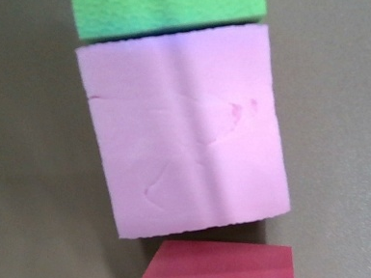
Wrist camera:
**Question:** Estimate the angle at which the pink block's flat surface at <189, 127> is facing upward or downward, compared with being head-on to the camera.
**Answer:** Down by 2 deg

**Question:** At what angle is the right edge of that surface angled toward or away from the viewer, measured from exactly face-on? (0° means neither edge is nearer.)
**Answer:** Toward by 5 deg

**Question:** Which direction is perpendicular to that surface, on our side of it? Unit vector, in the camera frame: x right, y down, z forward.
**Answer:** x=-0.10, y=0.07, z=-0.99

